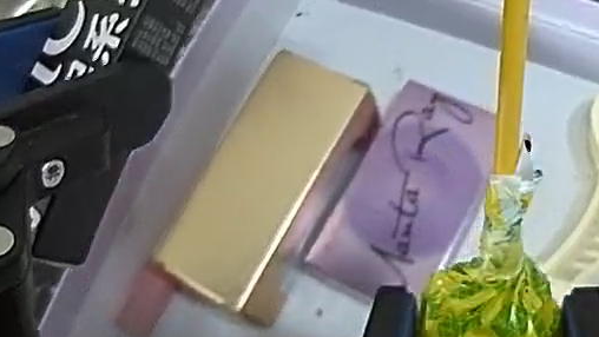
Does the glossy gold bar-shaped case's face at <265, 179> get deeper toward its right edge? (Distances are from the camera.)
No
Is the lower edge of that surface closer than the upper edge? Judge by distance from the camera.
Yes
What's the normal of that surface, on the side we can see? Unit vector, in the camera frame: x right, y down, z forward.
x=-0.28, y=-0.37, z=-0.88
